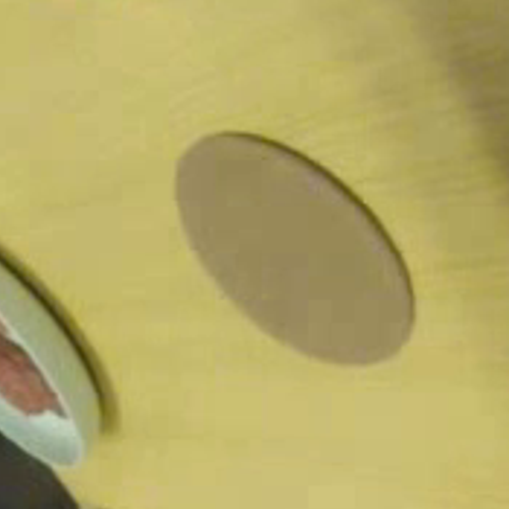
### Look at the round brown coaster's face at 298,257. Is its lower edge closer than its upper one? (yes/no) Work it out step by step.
Normal (right, down, forward): [-0.62, 0.55, -0.56]
Result: No.

